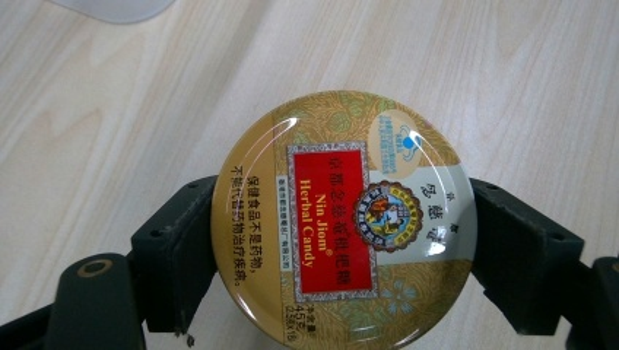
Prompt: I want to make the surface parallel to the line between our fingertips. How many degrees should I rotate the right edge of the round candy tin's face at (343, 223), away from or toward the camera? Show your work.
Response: Normal (right, down, forward): [-0.01, -0.08, -1.00]
Line between the fingertips: [1.00, 0.00, 0.00]
Result: 0 deg

